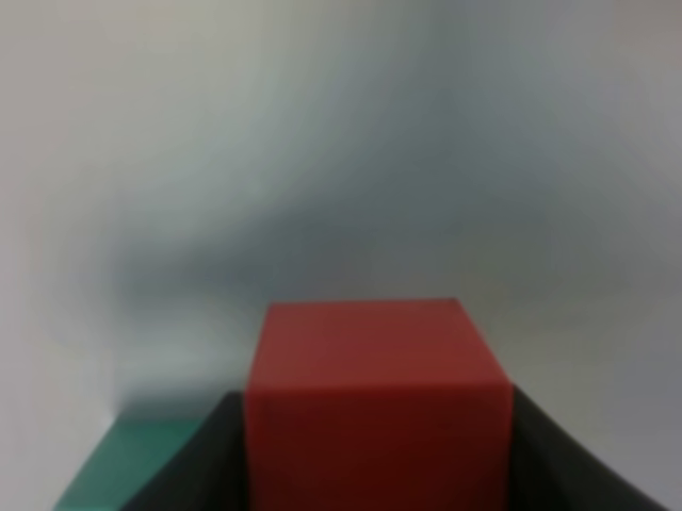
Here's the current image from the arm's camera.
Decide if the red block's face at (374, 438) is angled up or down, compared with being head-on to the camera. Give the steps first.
Normal (right, down, forward): (0.04, 0.15, -0.99)
Result: down
